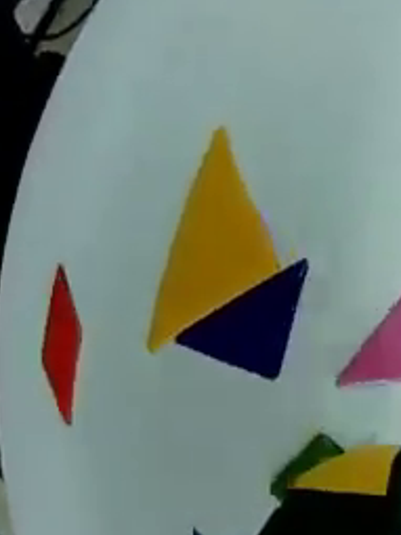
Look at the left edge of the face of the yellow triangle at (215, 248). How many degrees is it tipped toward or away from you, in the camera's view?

23 deg away

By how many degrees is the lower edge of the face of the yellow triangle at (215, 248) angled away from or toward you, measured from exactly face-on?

11 deg toward

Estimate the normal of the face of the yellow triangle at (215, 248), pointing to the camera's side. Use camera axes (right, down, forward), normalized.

x=-0.41, y=-0.13, z=-0.90

